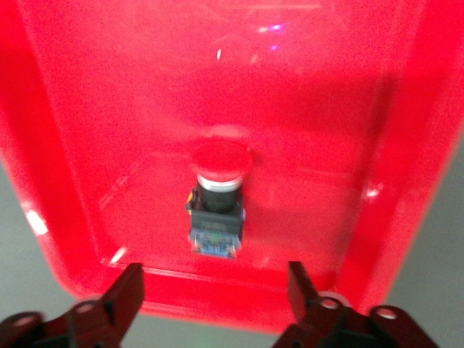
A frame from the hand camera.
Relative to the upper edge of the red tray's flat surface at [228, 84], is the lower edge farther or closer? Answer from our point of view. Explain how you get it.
Normal (right, down, forward): (-0.15, 0.50, -0.86)
Result: farther
